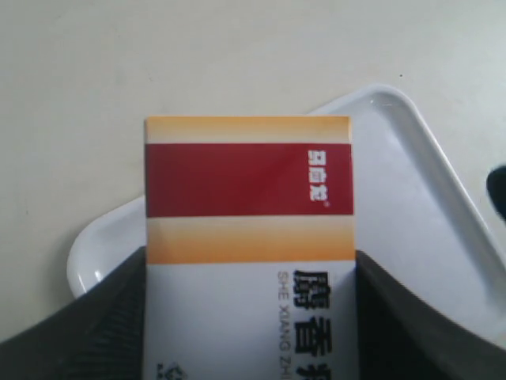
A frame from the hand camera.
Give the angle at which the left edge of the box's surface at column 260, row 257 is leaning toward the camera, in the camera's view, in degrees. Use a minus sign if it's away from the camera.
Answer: 6
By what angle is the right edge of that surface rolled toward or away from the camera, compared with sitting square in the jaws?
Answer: away by 4°
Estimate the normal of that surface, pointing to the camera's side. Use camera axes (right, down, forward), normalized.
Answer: (0.08, -0.07, -0.99)
